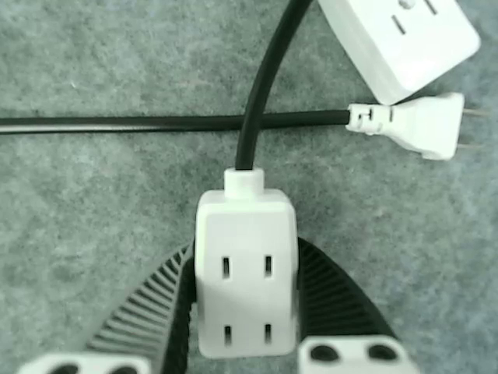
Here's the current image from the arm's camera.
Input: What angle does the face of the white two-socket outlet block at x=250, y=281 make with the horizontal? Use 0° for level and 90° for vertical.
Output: 6°.
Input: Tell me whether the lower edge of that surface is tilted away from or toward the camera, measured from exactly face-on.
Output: Away.
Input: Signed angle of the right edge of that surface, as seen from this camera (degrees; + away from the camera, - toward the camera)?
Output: 2
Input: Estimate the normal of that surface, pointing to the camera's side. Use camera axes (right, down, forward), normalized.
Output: x=0.04, y=0.14, z=-0.99
